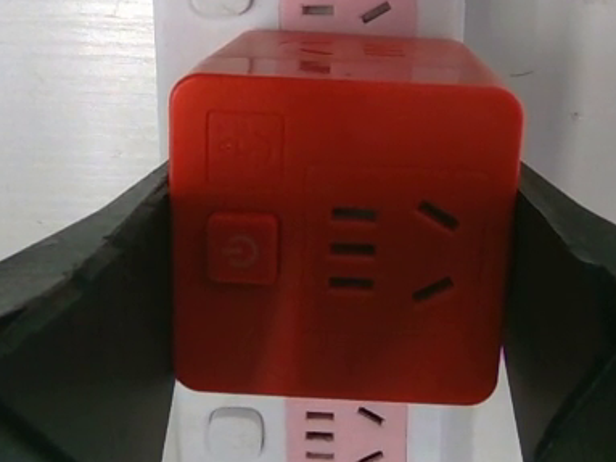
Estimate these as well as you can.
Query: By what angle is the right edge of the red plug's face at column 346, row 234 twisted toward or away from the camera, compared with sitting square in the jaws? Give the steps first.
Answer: Normal (right, down, forward): x=-0.07, y=0.36, z=-0.93
Line between the fingertips: x=1.00, y=0.00, z=-0.06
Result: toward by 1°
